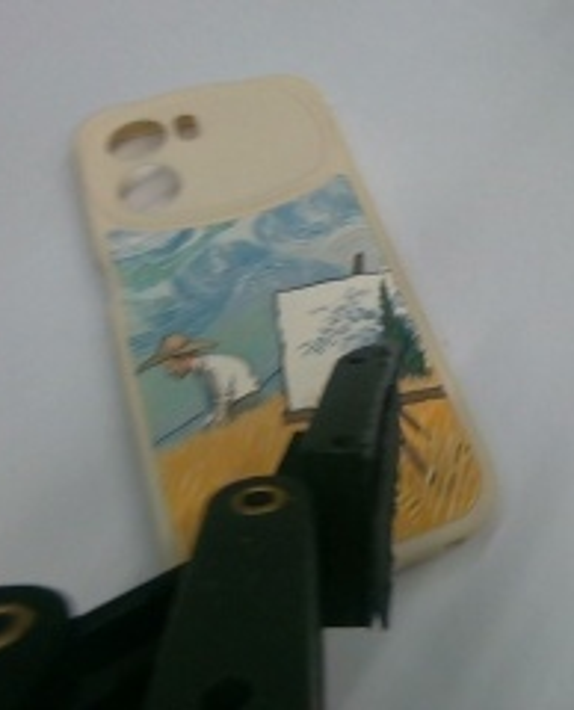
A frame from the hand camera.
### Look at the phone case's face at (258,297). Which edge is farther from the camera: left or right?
The left edge.

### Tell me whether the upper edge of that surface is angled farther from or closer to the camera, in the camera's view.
Farther from the camera.

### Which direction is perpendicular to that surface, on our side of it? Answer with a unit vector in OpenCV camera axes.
x=-0.11, y=-0.48, z=-0.87

